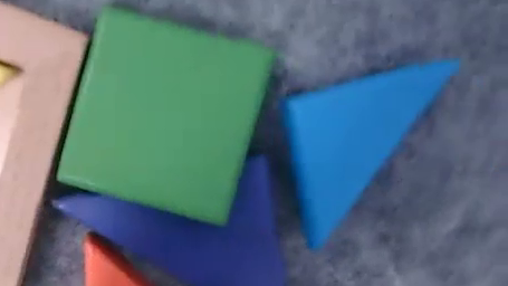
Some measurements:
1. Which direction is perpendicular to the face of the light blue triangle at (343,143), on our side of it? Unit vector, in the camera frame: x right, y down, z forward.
x=0.22, y=0.15, z=-0.96
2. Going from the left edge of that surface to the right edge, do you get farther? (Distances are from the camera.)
Yes.
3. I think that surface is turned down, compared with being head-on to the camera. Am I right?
Yes.
